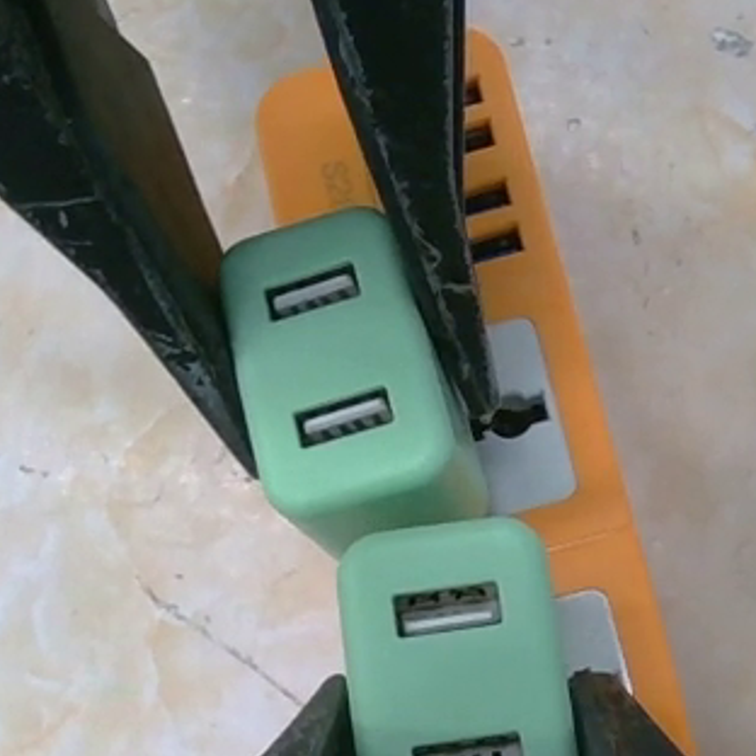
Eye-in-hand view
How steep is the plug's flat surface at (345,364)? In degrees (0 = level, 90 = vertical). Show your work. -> Normal (right, down, forward): [-0.19, -0.35, -0.92]
Up: [-0.13, -0.26, -0.96]
Result: 7°
